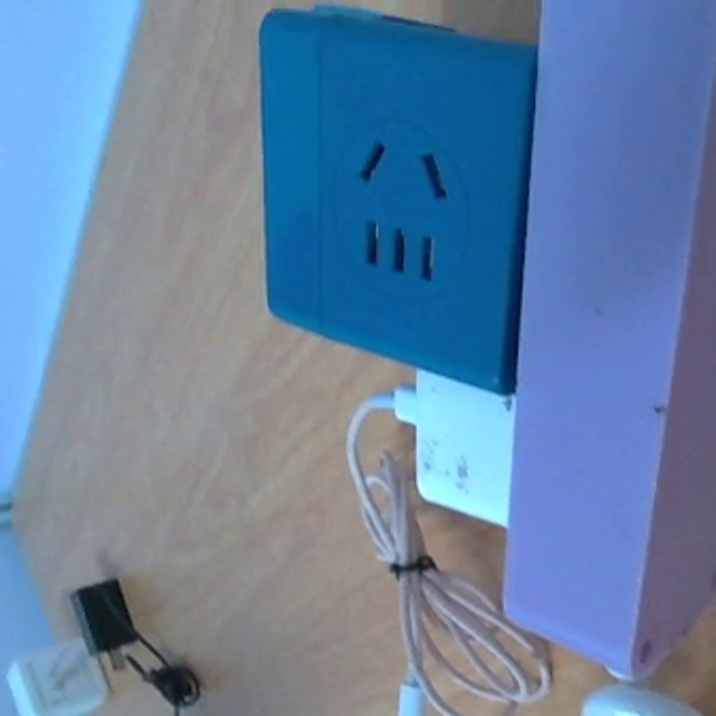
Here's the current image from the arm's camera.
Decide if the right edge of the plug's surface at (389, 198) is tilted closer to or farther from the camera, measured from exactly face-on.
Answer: Closer.
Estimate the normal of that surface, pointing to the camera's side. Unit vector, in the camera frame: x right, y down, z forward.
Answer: [-0.68, 0.18, -0.71]
